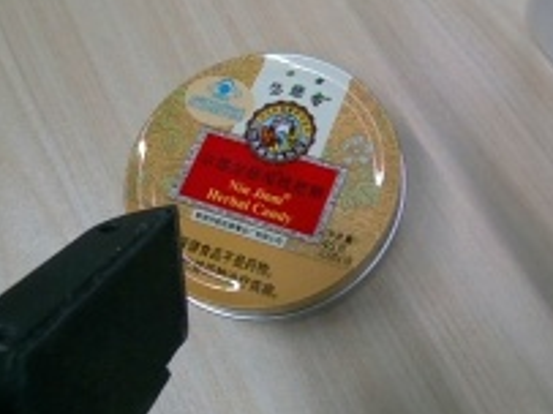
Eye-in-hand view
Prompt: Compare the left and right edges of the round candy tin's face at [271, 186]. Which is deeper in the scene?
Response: left

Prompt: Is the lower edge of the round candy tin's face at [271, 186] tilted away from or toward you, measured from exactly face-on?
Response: toward

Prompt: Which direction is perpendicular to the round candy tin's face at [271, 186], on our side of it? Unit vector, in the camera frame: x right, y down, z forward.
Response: [-0.20, -0.33, -0.92]

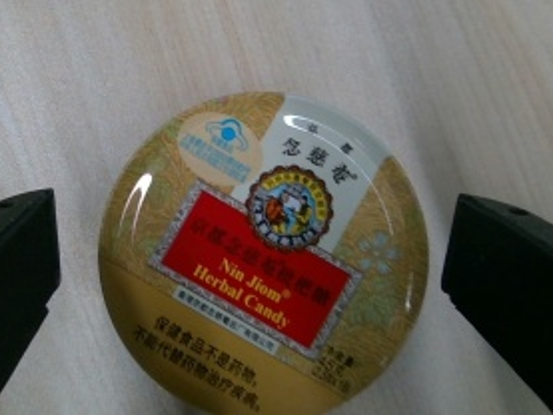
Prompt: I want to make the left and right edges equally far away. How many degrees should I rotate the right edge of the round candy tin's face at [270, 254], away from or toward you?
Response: turn it toward me by 8 degrees

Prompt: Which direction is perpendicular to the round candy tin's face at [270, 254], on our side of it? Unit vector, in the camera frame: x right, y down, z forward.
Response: [0.14, 0.03, -0.99]

